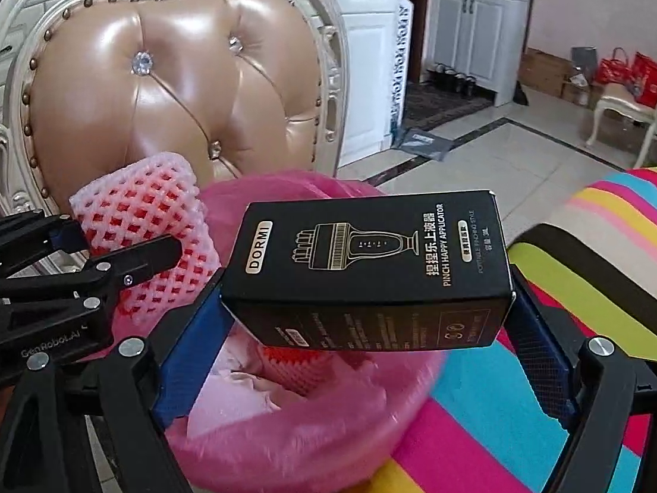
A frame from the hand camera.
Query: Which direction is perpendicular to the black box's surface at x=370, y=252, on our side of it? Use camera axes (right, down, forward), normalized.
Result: x=-0.18, y=-0.54, z=-0.82
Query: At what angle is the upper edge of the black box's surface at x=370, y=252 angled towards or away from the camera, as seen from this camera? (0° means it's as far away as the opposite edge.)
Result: 32° away
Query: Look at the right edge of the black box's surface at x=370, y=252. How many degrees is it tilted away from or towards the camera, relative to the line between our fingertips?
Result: 6° towards
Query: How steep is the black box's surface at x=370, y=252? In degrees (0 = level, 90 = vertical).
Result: 18°
